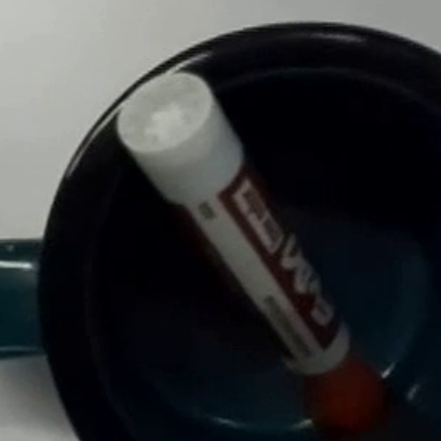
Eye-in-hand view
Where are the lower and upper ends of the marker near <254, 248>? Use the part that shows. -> <371, 425> and <145, 82>
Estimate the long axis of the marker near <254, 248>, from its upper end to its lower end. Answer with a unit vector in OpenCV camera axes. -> x=0.36, y=0.55, z=0.75
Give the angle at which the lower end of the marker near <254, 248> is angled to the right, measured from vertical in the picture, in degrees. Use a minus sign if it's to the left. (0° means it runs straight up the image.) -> 33
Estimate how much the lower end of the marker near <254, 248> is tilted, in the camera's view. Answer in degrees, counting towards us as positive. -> -53
